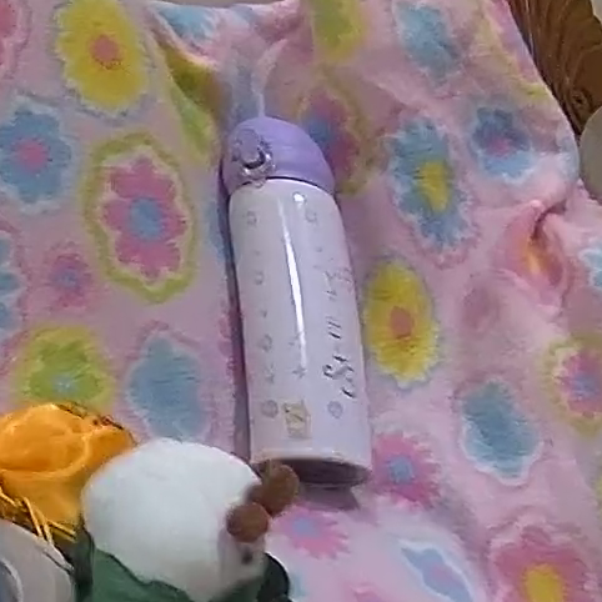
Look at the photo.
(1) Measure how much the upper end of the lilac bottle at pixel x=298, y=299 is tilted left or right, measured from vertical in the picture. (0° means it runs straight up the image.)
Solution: 8 degrees left
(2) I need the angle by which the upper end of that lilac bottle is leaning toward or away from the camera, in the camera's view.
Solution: 27 degrees away
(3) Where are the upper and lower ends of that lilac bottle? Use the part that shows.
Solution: x=263, y=118 and x=315, y=484
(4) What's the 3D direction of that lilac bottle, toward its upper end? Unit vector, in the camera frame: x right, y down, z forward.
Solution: (-0.06, -0.90, 0.43)
